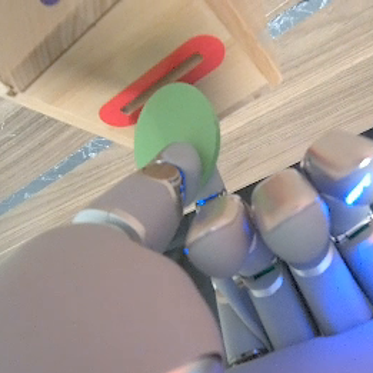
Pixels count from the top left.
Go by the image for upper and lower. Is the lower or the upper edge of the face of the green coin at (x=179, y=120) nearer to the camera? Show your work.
Normal (right, down, forward): x=-0.63, y=-0.25, z=-0.73
Result: lower

